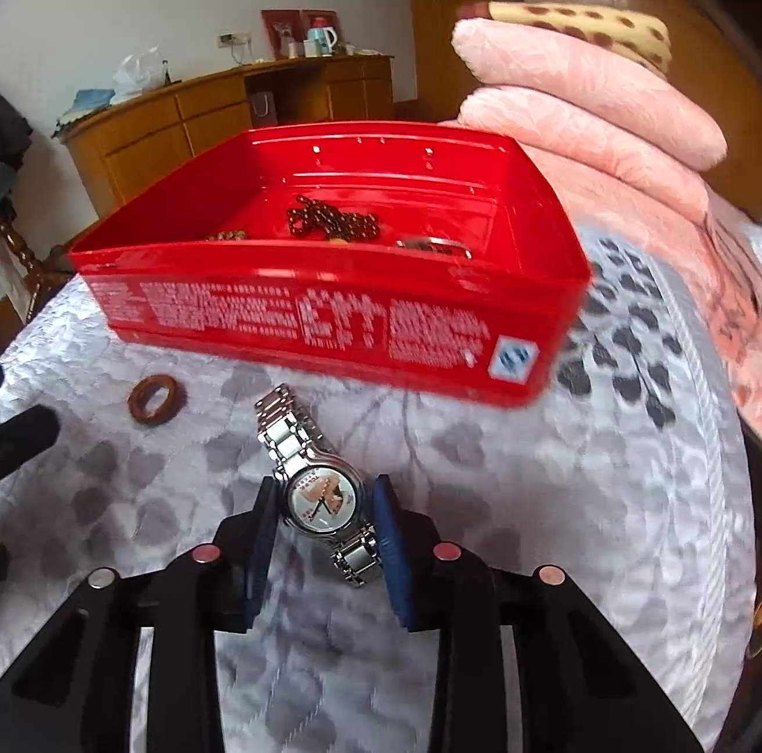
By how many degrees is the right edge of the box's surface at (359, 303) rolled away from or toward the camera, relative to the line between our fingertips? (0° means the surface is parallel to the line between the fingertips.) Toward by 17°
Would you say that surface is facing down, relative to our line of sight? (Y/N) Y
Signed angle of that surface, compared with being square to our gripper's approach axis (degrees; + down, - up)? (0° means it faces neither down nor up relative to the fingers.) 41
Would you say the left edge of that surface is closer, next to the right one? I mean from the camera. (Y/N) N
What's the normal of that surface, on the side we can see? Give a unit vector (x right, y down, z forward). x=-0.21, y=0.76, z=-0.62
